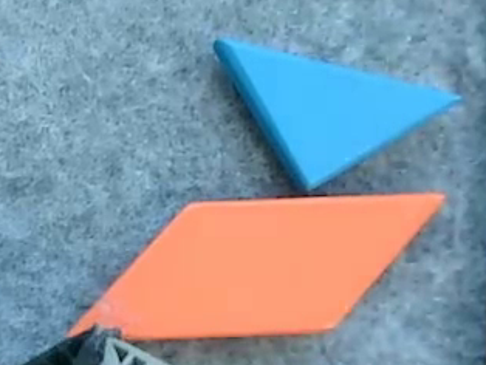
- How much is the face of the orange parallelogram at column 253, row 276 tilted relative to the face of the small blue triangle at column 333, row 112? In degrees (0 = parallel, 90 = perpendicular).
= 3 deg
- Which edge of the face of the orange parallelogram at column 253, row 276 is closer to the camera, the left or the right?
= the left edge
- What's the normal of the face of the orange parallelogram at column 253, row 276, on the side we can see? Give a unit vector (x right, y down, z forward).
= (0.14, -0.18, -0.97)
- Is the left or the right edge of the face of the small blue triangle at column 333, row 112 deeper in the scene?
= the right edge
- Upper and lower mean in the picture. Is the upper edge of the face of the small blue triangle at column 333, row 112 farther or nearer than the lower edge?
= farther
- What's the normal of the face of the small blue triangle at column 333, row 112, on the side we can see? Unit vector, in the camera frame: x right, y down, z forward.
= (0.14, -0.12, -0.98)
